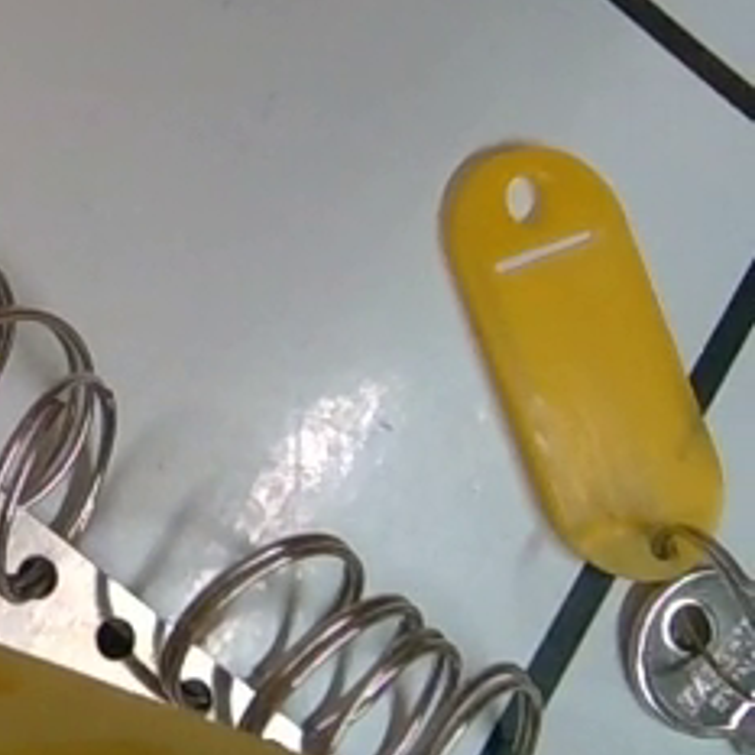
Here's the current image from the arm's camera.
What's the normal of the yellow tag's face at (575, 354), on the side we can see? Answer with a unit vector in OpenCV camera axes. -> x=0.57, y=-0.05, z=-0.82
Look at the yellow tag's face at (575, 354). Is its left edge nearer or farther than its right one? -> Nearer.
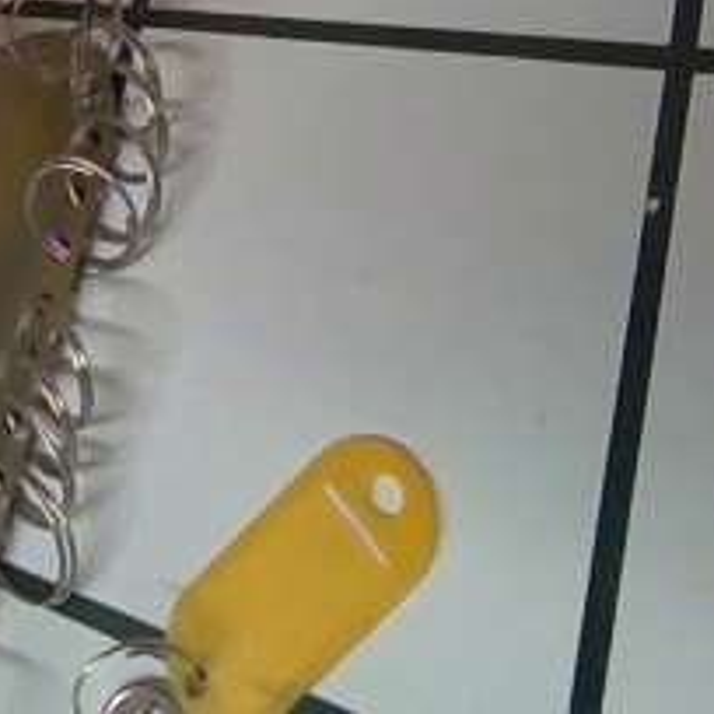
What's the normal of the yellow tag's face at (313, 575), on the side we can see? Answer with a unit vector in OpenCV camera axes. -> x=-0.41, y=-0.20, z=-0.89
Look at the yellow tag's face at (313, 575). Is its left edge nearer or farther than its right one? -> Farther.
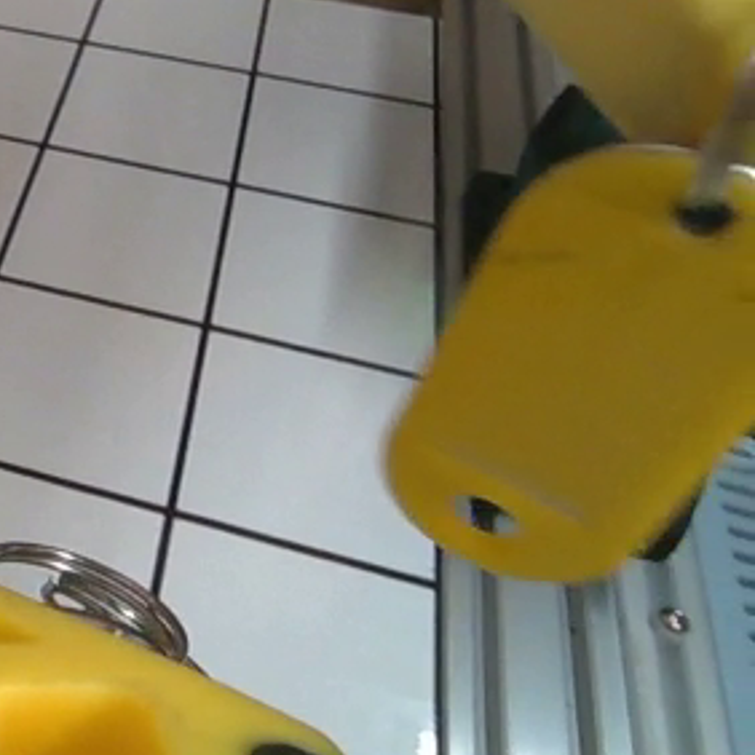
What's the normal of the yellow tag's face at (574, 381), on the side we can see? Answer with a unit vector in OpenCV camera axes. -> x=-0.49, y=0.38, z=-0.79
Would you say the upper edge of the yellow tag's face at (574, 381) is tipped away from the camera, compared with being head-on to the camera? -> No.
